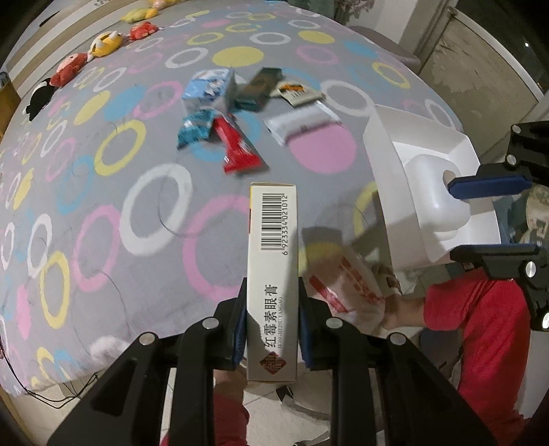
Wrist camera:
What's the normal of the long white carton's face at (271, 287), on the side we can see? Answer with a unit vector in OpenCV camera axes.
x=0.00, y=-0.30, z=-0.95

